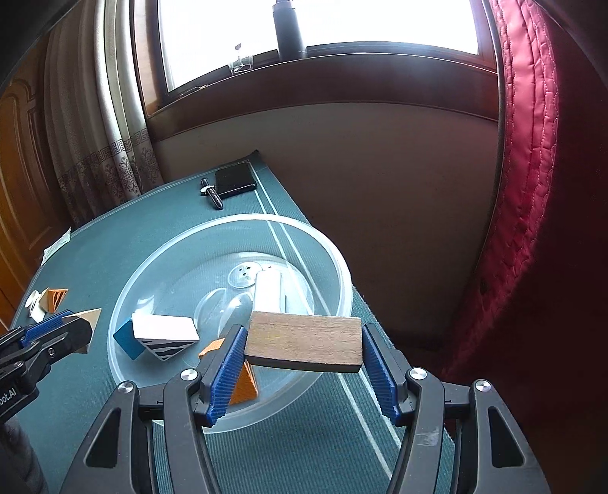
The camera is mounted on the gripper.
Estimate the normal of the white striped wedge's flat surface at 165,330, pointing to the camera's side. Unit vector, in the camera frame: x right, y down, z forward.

(0.53, -0.83, -0.18)

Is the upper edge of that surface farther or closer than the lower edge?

farther

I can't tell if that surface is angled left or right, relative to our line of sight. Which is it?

right

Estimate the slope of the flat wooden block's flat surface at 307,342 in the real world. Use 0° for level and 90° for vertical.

7°

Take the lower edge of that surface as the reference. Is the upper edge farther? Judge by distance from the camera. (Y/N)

Y

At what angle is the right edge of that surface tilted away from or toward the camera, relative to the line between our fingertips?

2° toward the camera

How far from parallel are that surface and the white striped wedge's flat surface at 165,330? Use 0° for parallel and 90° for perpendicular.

45°

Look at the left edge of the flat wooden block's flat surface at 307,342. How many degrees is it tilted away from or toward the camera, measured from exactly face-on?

1° away from the camera

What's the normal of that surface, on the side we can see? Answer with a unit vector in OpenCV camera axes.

(-0.03, -0.73, -0.69)

